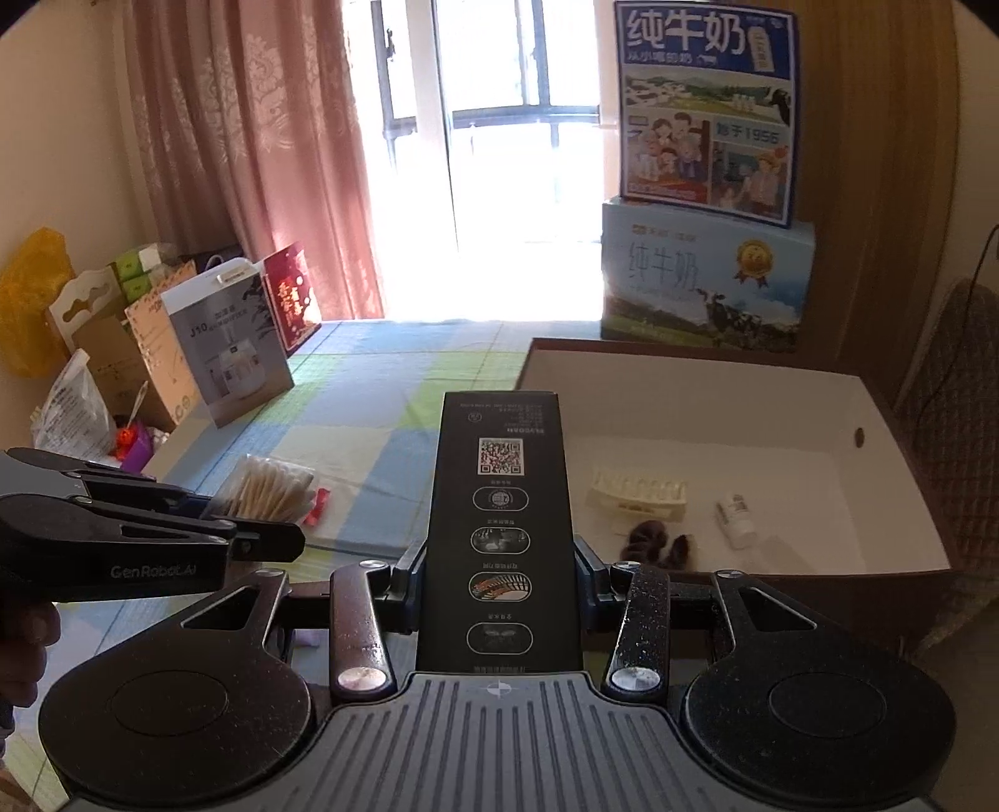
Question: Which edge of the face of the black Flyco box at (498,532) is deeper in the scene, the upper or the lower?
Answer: the upper edge

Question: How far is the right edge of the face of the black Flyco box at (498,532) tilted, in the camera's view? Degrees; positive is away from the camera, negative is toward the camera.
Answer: -1

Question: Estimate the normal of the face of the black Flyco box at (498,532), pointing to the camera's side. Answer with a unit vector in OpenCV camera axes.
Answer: (-0.02, -0.70, -0.71)

